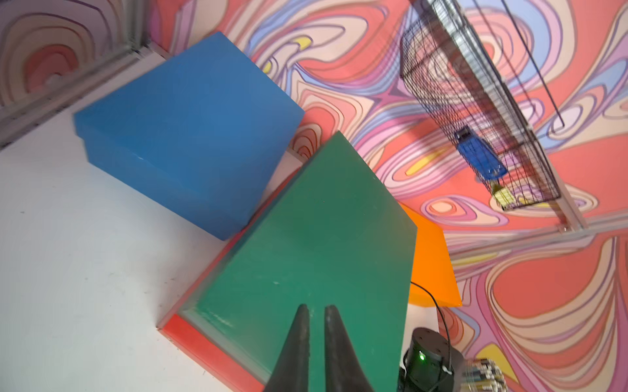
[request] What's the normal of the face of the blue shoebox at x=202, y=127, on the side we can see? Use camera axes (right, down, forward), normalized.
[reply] [0.60, -0.38, -0.70]
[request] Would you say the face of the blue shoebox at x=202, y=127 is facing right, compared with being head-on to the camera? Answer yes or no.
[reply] Yes
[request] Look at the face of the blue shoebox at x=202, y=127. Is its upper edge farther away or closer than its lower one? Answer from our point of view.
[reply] Farther away
